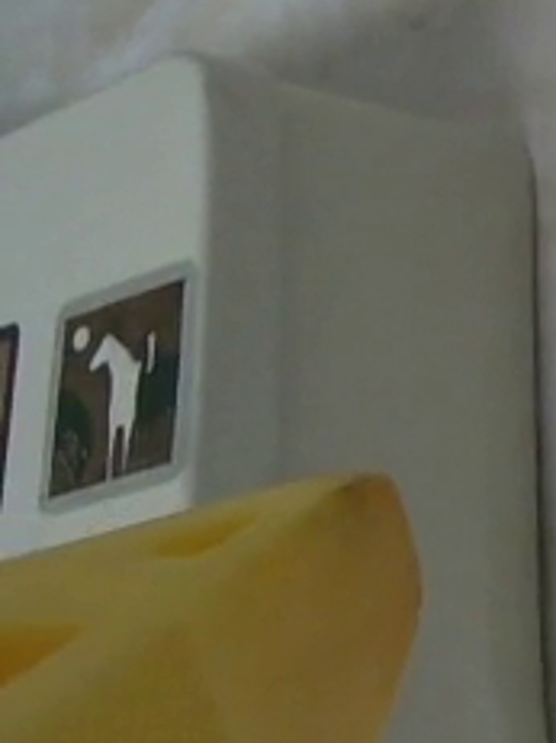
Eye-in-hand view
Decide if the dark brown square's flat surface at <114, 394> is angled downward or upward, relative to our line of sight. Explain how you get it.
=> Normal (right, down, forward): (-0.83, -0.08, -0.55)
Result: Up
